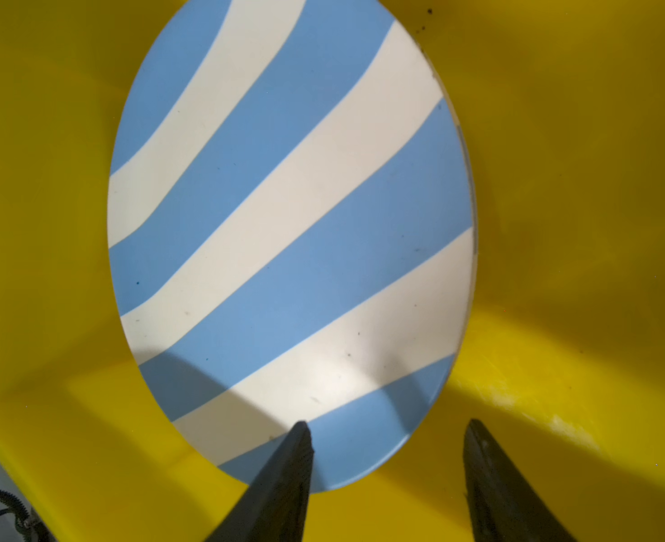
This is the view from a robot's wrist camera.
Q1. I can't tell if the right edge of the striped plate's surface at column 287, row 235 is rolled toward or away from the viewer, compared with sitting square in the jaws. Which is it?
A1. toward

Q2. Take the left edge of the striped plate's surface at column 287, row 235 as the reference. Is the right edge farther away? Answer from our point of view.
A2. nope

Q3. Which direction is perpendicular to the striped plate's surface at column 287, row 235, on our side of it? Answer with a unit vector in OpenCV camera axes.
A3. [-0.57, 0.11, -0.82]

